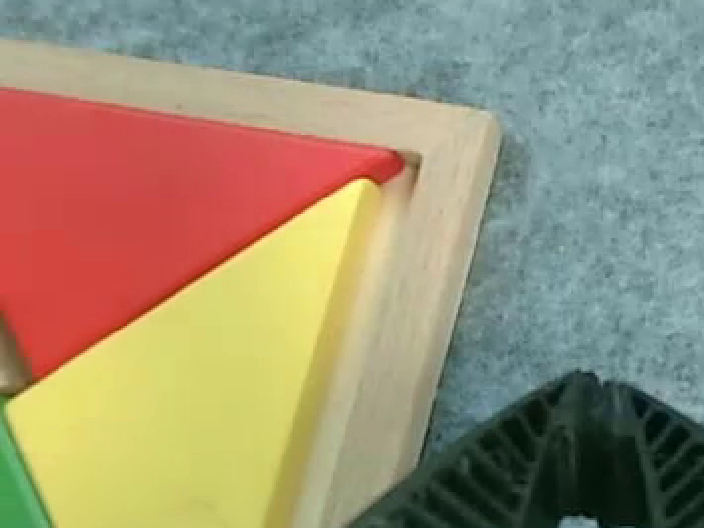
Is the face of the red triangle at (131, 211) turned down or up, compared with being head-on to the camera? Up.
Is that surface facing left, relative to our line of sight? Yes.
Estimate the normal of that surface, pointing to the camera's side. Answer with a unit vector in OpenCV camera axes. (-0.38, -0.25, -0.89)
